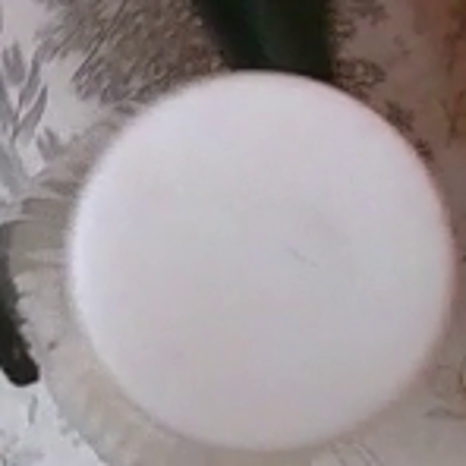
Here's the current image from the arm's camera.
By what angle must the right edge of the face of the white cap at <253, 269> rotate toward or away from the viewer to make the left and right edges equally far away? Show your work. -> Normal (right, down, forward): x=0.18, y=-0.05, z=-0.98
Result: Turn it 11 degrees toward the viewer
